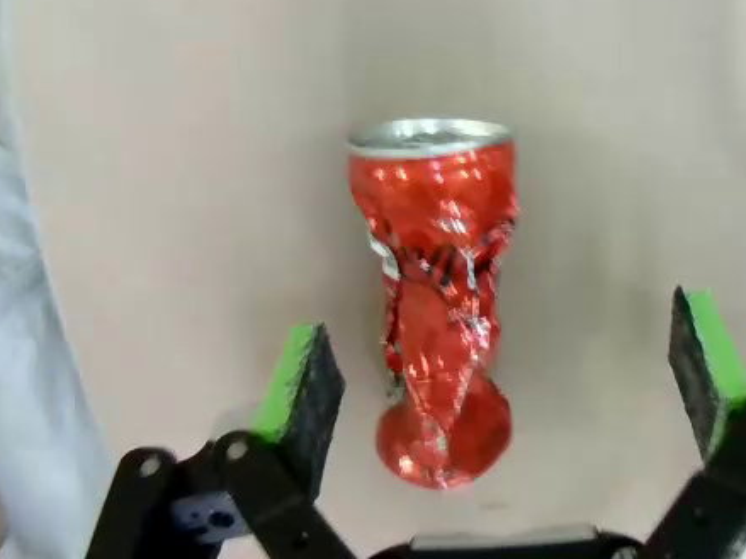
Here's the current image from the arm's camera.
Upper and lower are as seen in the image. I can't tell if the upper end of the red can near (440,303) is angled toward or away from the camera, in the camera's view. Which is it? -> Toward
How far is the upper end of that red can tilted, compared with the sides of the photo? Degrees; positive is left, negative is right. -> 1
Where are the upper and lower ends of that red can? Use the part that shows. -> (437,119) and (445,486)
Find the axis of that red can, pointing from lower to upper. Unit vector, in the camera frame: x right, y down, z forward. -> x=-0.06, y=-0.89, z=-0.45
